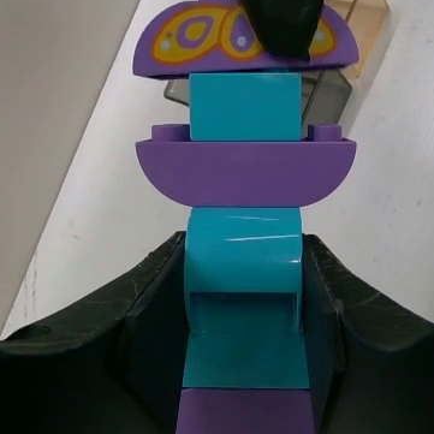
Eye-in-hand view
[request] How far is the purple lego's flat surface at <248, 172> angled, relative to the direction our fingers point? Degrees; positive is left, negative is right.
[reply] 2
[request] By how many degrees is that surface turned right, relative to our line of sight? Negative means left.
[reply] -4
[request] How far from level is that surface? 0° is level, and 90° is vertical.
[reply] 37 degrees
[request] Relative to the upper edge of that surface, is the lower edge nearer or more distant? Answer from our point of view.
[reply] More distant
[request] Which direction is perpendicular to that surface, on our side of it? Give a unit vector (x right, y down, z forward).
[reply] [-0.12, 0.26, -0.96]
